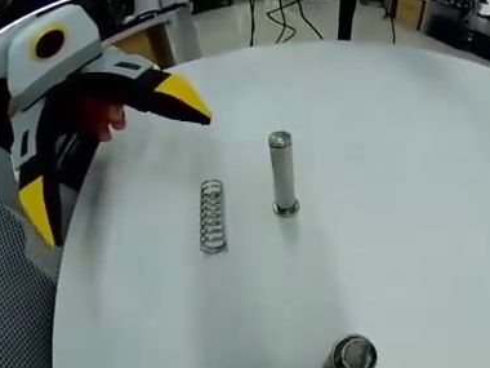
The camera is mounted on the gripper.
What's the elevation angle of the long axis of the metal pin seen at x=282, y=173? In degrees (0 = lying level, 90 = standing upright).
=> 88 deg
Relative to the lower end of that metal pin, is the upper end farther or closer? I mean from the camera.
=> closer
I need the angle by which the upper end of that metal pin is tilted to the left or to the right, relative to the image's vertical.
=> 6 deg left
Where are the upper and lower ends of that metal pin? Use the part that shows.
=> x=278, y=131 and x=287, y=216
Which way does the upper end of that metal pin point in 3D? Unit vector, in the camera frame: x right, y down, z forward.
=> x=-0.19, y=-0.67, z=-0.72
